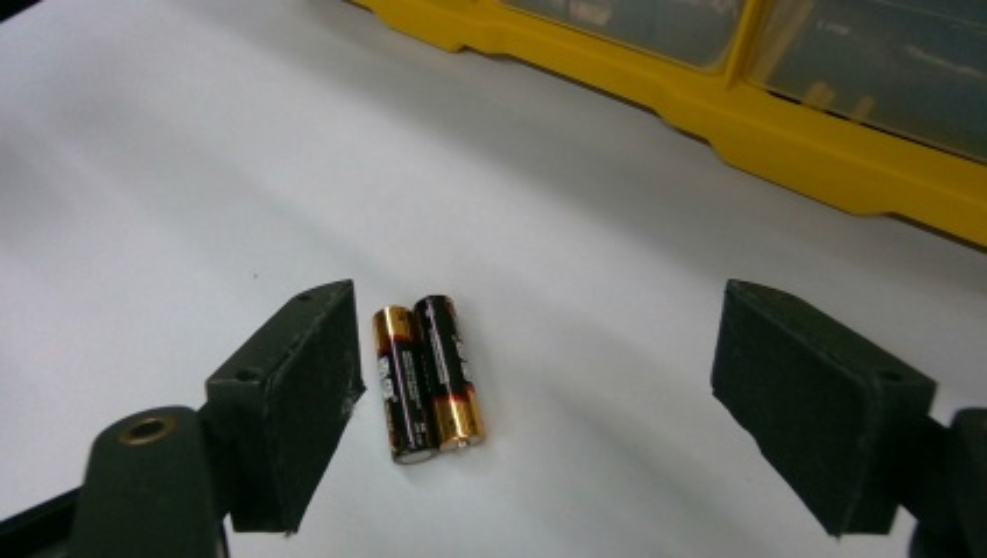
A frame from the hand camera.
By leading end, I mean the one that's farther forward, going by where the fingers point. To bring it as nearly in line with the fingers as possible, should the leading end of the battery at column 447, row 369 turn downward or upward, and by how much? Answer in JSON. {"turn": "down", "degrees": 42}
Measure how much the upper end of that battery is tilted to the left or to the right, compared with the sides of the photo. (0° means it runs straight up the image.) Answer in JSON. {"direction": "left", "degrees": 11}
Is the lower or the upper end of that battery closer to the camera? Lower.
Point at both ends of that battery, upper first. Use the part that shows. column 432, row 295 and column 462, row 447
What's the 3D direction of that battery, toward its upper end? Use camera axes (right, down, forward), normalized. [-0.23, -0.84, 0.49]
